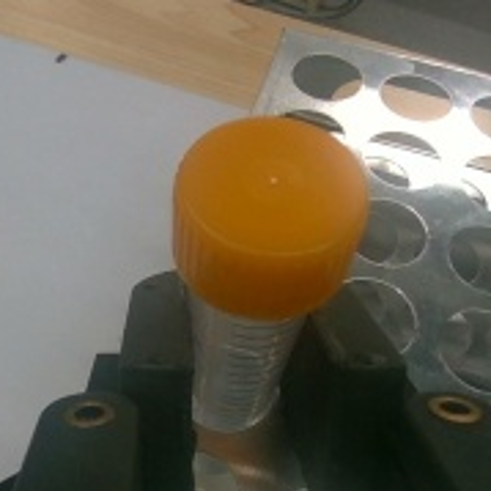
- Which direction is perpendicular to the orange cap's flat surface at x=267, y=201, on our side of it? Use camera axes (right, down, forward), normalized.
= x=0.10, y=-0.56, z=-0.83
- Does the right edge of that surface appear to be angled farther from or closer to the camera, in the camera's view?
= farther
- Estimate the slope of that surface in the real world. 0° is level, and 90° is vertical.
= 3 deg
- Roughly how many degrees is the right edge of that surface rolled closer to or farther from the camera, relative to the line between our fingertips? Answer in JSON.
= {"direction": "farther", "degrees": 1}
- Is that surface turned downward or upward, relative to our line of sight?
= up
